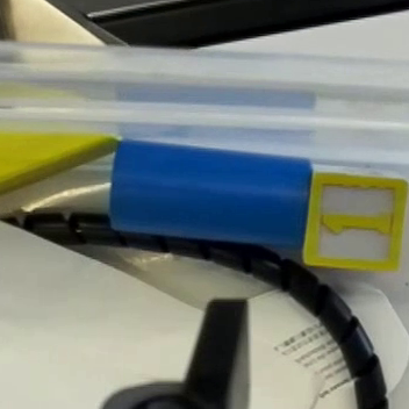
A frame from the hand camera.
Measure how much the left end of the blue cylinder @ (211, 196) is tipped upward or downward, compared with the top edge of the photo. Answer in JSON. {"direction": "up", "degrees": 6}
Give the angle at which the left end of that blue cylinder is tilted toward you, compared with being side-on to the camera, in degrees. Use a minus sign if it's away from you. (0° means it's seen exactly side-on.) -5
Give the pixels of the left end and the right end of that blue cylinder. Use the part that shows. (111, 186) and (308, 206)
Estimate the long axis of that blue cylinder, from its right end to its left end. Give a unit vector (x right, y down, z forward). (-0.99, -0.10, 0.10)
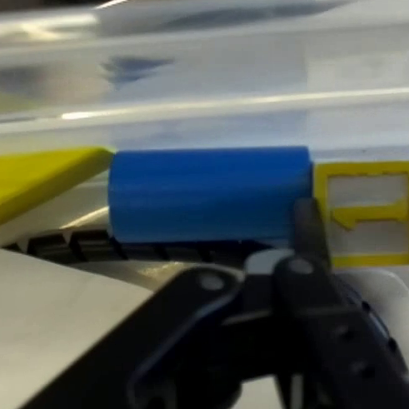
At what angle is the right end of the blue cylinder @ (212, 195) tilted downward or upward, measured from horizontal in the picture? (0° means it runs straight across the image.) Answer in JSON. {"direction": "up", "degrees": 2}
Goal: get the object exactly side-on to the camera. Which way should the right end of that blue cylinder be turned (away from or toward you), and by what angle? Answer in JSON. {"turn": "away", "degrees": 7}
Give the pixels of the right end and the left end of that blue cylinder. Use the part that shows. (313, 192) and (108, 199)
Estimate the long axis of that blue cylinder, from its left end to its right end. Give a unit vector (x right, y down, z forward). (0.99, -0.03, -0.13)
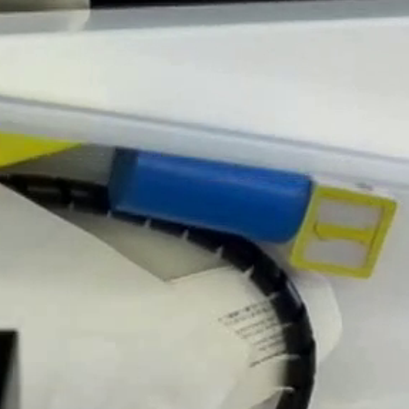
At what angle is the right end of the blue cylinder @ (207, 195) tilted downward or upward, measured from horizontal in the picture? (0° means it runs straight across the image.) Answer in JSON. {"direction": "down", "degrees": 11}
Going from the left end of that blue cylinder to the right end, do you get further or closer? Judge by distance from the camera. further
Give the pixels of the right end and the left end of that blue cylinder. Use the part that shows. (306, 215) and (110, 175)
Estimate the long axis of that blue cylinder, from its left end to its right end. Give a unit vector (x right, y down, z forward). (0.93, 0.19, 0.31)
